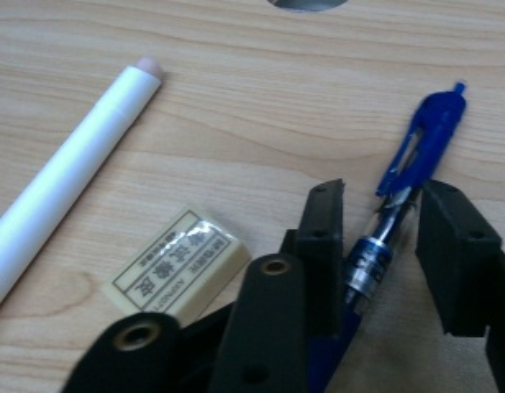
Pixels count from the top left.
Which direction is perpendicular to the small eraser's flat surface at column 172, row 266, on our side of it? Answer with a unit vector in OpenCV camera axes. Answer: [-0.20, -0.47, -0.86]
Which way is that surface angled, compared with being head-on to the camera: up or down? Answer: up
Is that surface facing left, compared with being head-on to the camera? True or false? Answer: true
